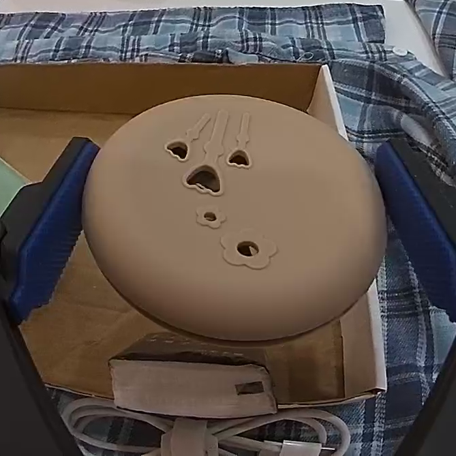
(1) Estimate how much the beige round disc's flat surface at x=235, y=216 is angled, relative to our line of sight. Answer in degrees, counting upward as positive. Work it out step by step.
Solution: Normal (right, down, forward): x=0.06, y=-0.55, z=-0.83
Result: 35
